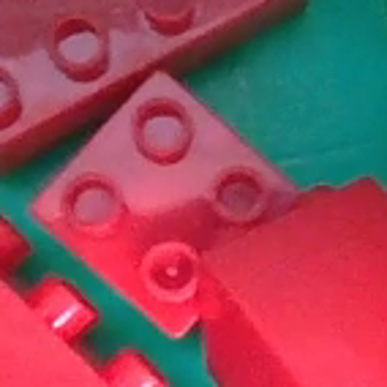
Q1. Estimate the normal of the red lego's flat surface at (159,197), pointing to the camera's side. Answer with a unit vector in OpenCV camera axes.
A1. (-0.05, -0.03, -1.00)

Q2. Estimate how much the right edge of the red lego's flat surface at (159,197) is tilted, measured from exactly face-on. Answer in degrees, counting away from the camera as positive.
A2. -5

